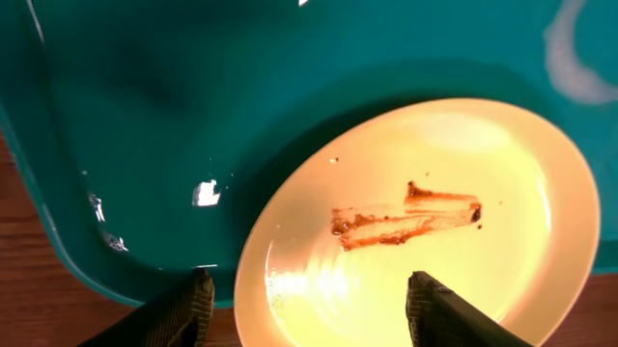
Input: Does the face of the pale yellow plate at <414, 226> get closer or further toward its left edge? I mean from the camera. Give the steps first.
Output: Normal (right, down, forward): x=0.13, y=0.40, z=-0.91
Result: closer
